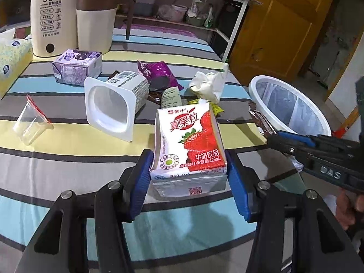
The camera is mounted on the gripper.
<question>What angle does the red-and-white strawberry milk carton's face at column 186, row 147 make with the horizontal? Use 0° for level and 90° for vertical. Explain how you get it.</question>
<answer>Normal (right, down, forward): [-0.17, -0.60, -0.78]
Up: [0.22, -0.62, -0.75]
Result: 23 degrees</answer>
